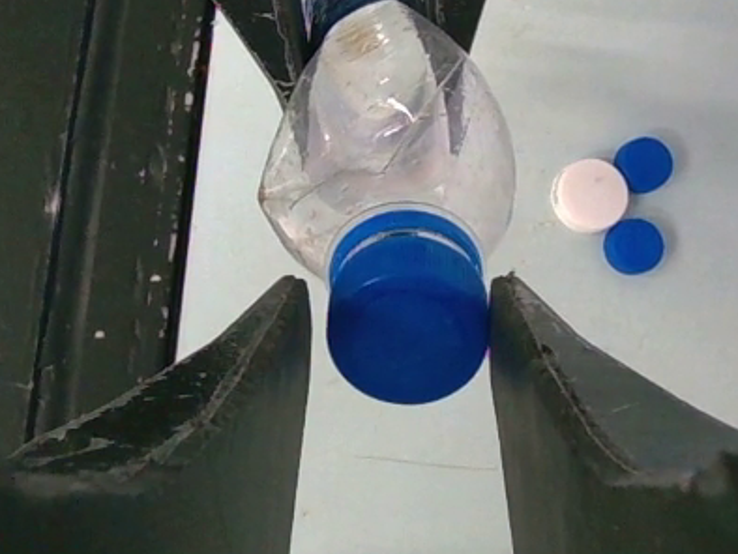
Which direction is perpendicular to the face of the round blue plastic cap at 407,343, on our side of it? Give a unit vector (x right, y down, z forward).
x=0.02, y=0.43, z=-0.90

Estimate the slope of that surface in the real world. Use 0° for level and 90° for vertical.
29 degrees

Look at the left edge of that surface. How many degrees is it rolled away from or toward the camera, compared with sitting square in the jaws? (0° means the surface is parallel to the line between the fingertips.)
3 degrees toward the camera

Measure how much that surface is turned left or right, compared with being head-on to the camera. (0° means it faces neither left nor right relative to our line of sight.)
4 degrees right

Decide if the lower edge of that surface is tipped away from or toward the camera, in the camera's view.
away from the camera

